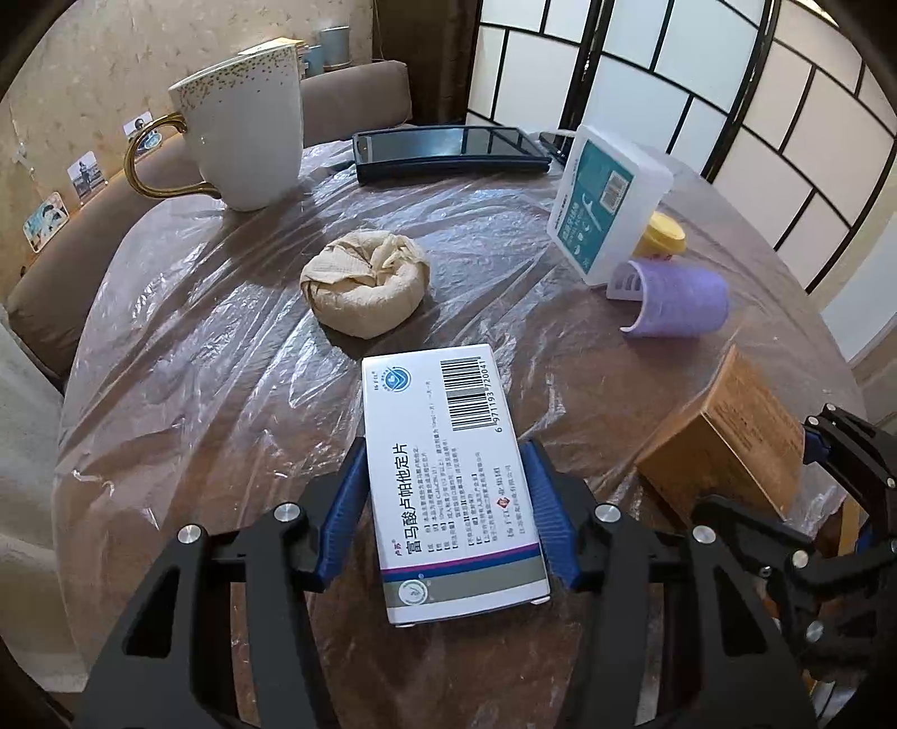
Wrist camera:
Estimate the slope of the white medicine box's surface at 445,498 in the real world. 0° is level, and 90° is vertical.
1°
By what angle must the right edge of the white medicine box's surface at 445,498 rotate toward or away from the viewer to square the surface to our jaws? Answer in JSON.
{"turn": "toward", "degrees": 2}
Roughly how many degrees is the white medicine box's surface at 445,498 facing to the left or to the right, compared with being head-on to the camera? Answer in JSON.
{"direction": "right", "degrees": 3}
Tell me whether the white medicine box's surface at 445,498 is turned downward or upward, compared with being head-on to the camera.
up
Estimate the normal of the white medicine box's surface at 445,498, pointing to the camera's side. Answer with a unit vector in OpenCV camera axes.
x=0.06, y=-0.51, z=-0.86
